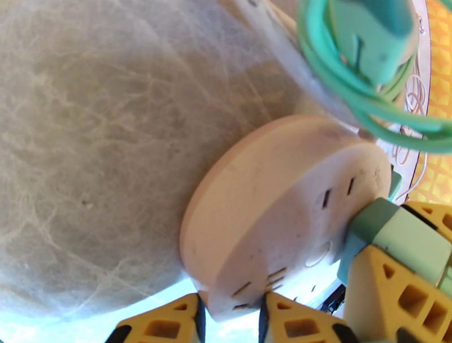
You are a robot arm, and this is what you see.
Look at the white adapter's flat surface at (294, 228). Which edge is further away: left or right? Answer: The right edge.
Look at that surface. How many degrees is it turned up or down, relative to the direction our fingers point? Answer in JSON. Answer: {"direction": "down", "degrees": 2}
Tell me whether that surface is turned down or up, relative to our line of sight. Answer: Down.
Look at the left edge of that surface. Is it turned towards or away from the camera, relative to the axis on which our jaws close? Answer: Towards.
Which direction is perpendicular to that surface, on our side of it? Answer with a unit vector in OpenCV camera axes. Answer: (0.42, 0.42, -0.80)
